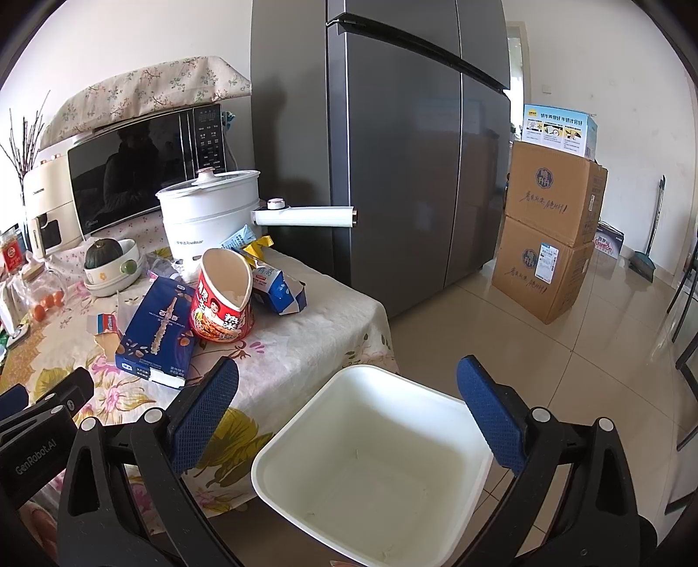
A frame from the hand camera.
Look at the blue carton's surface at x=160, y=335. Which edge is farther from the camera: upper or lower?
the upper edge
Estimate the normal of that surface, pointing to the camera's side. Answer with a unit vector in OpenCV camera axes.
x=0.50, y=-0.80, z=-0.32
